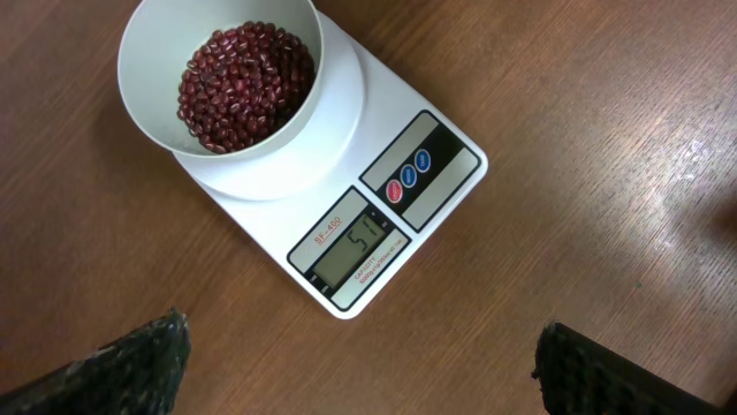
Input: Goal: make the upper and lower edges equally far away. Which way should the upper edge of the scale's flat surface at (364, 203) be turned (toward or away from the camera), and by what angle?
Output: Turn it 5 deg toward the camera.
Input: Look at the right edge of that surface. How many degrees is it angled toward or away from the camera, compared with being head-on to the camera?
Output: 0 deg.
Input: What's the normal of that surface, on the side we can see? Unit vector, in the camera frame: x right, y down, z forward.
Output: (0.00, -0.07, -1.00)
